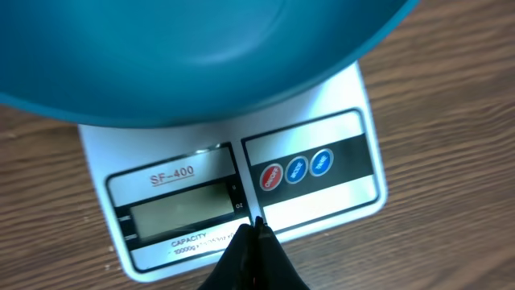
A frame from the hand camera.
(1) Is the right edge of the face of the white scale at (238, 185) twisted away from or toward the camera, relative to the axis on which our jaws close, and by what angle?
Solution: away by 5 deg
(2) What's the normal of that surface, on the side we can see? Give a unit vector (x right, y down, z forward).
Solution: (0.08, 0.06, -1.00)
